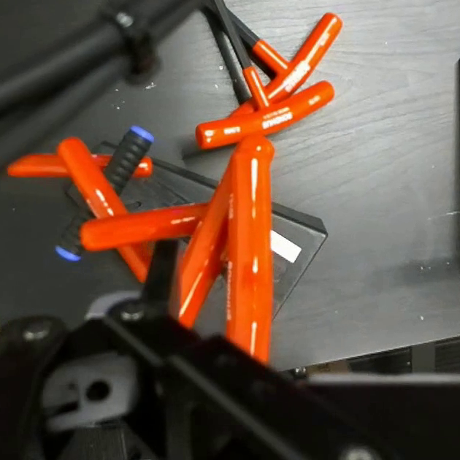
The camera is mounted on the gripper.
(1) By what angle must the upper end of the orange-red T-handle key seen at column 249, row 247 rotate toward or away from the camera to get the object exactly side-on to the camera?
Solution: turn it toward the camera by 5 degrees
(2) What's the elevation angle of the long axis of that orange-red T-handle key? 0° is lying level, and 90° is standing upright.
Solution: 9 degrees
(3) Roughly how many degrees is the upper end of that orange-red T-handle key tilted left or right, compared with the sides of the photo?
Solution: right by 1 degree
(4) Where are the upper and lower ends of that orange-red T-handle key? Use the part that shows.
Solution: column 251, row 136 and column 248, row 362
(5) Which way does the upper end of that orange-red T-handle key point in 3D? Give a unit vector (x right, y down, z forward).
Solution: x=0.02, y=-0.99, z=0.11
